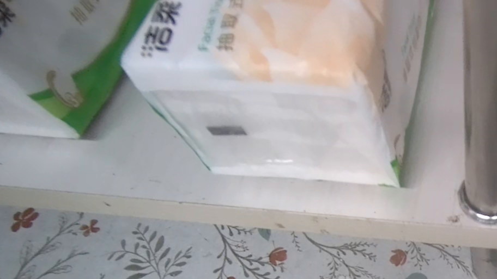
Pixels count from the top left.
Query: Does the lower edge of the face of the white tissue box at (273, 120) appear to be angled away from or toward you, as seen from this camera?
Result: away from me
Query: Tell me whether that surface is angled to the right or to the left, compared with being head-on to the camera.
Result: to the left
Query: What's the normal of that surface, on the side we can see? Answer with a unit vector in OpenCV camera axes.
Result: [-0.35, 0.73, -0.59]
